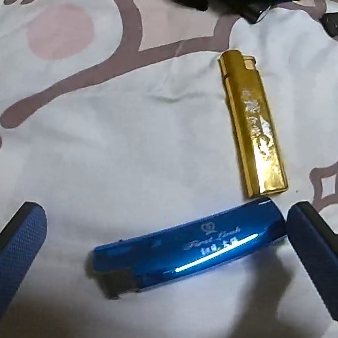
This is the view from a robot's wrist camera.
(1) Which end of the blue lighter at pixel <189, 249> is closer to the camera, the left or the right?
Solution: Left
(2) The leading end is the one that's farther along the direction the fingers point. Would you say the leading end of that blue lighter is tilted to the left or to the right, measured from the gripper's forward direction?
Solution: Right
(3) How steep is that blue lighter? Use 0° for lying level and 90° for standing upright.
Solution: 0°
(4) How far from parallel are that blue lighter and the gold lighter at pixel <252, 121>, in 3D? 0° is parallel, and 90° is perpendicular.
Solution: 78°
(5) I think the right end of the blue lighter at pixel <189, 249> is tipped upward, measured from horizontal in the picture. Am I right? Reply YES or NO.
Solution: YES
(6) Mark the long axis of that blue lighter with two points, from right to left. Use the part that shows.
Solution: <281, 212> and <95, 277>
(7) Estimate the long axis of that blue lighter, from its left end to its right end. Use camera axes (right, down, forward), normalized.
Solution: x=0.94, y=-0.27, z=0.21
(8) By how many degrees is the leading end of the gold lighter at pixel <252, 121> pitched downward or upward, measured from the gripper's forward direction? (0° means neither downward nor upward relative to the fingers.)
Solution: 49° up
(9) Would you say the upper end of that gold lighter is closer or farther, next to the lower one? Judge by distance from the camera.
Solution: Farther
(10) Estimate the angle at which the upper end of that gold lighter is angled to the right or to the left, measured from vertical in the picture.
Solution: 14° left
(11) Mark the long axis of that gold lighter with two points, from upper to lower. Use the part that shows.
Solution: <231, 49> and <268, 195>
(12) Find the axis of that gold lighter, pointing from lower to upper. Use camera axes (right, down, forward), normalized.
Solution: x=-0.11, y=-0.96, z=0.28
